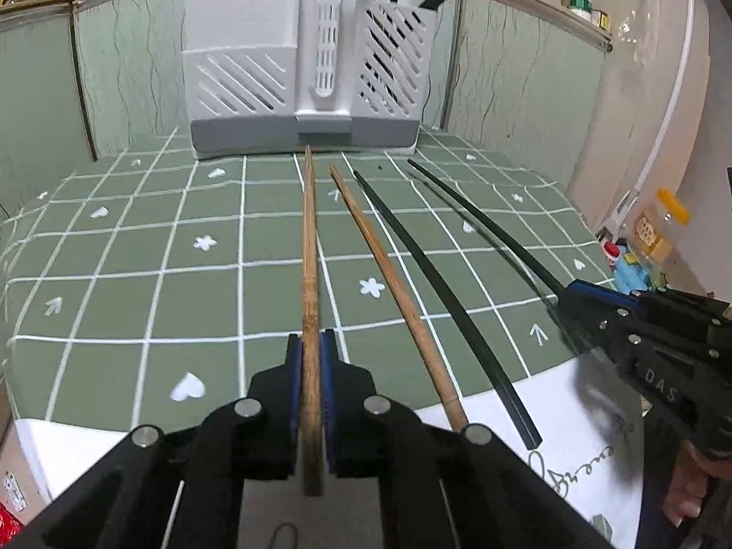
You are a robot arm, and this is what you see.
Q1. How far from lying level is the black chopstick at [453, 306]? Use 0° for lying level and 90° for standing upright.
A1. 1°

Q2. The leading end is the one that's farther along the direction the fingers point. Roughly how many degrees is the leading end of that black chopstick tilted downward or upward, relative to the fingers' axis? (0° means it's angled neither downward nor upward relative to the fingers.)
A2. Upward by 29°

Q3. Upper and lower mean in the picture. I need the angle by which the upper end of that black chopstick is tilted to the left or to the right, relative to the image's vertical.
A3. To the left by 34°

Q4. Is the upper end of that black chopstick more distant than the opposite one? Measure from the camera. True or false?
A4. True

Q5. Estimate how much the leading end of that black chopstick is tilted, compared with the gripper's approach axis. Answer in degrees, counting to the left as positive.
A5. 18

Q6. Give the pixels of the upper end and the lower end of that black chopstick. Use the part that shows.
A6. [353, 172] and [536, 447]

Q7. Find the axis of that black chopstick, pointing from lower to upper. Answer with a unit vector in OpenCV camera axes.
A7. [-0.39, -0.69, 0.61]

